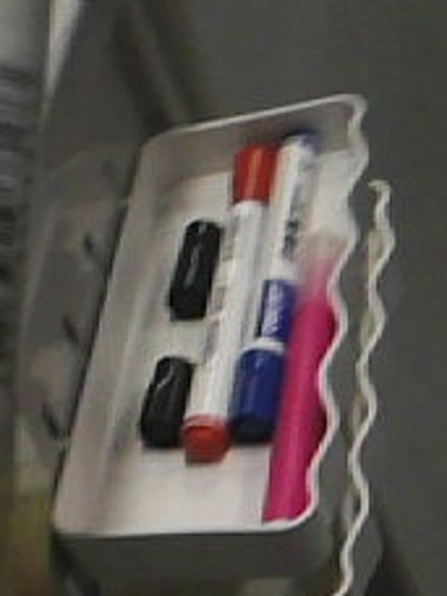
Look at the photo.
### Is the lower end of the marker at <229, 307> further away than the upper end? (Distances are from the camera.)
No

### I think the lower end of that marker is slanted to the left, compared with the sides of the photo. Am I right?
Yes

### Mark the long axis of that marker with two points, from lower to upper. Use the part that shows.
<200, 462> and <260, 144>

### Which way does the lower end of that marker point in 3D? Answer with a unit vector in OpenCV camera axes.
(-0.12, 0.73, -0.67)

